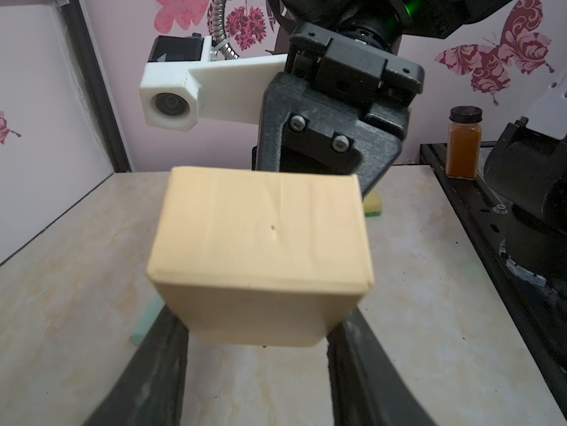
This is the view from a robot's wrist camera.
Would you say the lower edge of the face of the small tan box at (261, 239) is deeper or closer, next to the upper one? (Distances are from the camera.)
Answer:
Closer.
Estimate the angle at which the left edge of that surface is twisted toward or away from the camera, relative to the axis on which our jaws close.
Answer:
1 degree away from the camera.
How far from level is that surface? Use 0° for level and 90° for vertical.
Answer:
33 degrees.
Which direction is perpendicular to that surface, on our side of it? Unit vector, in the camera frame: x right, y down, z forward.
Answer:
(0.06, -0.40, -0.92)
